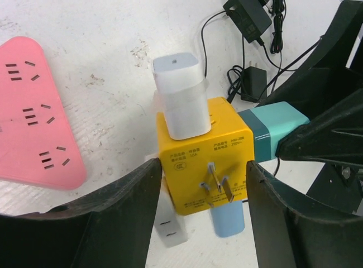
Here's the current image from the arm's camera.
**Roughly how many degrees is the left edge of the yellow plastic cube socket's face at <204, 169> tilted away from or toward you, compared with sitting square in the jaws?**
15° toward me.

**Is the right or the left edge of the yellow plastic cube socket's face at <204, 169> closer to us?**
The left edge.

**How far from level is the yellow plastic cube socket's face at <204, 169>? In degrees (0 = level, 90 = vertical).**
34°.

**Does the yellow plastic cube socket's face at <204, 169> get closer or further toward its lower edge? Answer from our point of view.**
Further.

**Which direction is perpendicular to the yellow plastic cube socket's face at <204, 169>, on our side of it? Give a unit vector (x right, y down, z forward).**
x=0.14, y=0.41, z=-0.90

